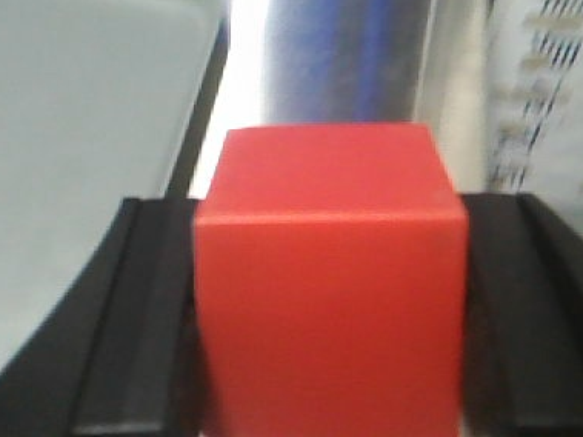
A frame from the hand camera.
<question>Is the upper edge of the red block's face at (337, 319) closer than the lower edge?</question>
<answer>Yes</answer>
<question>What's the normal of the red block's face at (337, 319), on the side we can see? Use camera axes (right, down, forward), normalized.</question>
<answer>[0.03, 0.49, -0.87]</answer>
